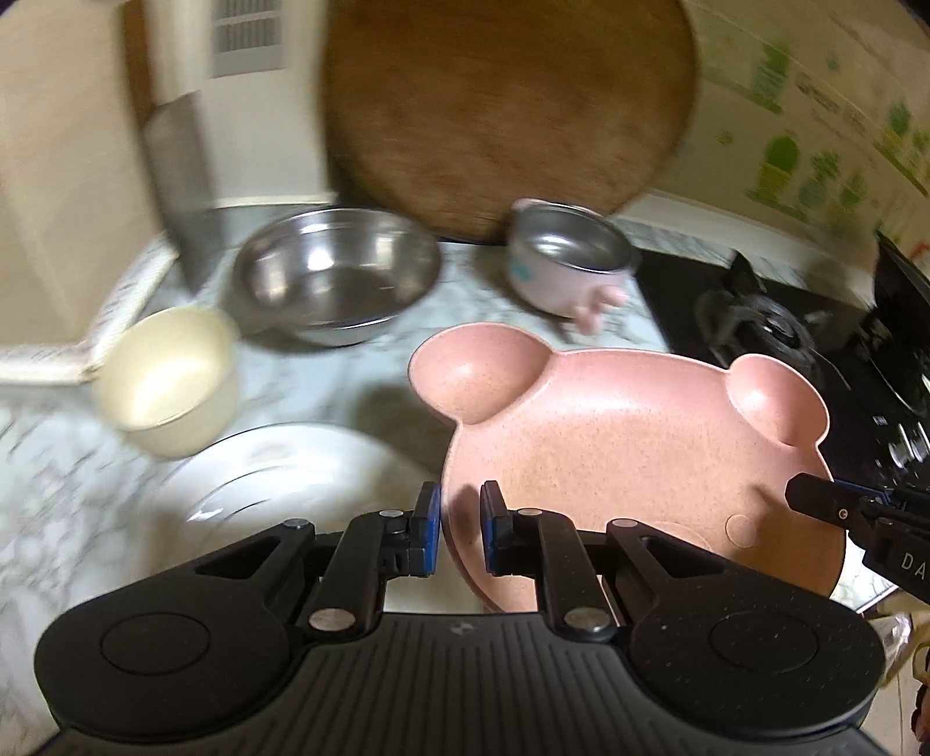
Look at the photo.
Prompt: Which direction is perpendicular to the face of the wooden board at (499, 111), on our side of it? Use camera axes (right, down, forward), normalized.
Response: x=0.16, y=0.79, z=-0.60

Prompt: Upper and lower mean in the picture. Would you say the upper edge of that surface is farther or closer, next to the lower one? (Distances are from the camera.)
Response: Closer.

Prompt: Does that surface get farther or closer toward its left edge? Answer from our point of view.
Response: Closer.

